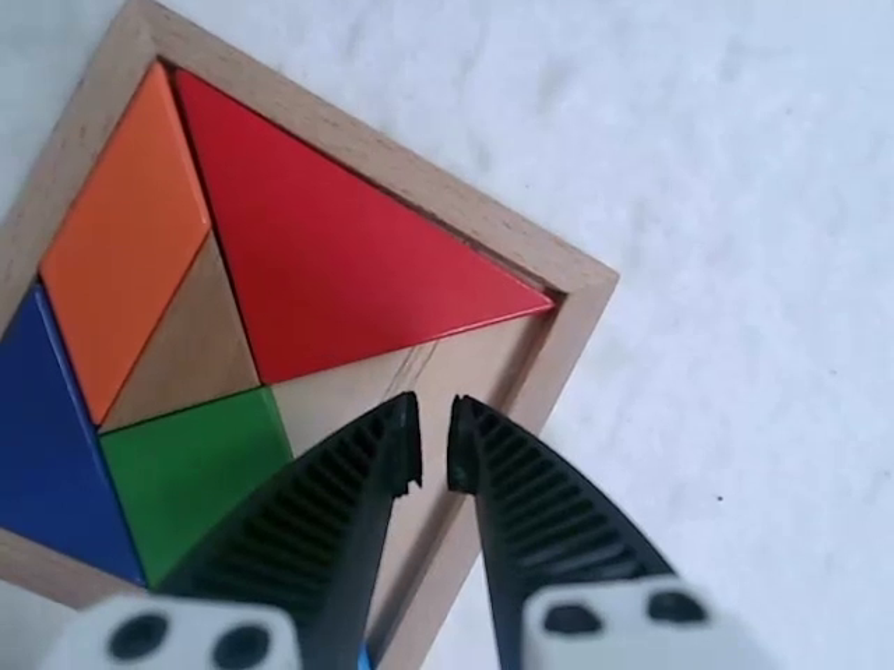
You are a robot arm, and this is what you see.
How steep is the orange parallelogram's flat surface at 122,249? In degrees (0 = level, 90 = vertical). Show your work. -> Normal (right, down, forward): x=0.13, y=0.03, z=-0.99
Up: x=0.16, y=0.02, z=-0.99
Result: 2°.
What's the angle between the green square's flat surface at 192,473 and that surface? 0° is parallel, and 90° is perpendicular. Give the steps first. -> Normal (right, down, forward): x=0.15, y=0.04, z=-0.99
Other normal: x=0.13, y=0.03, z=-0.99
Result: 1°.
